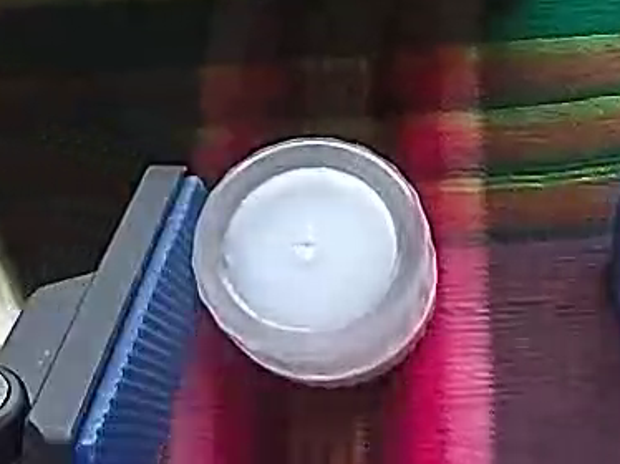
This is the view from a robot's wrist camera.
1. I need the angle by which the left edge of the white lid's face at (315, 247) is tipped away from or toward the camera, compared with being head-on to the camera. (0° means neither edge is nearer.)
8 degrees away from the camera
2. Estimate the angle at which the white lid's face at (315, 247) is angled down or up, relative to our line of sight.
8 degrees up
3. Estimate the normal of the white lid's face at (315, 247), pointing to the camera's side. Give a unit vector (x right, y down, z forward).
(-0.15, -0.16, -0.98)
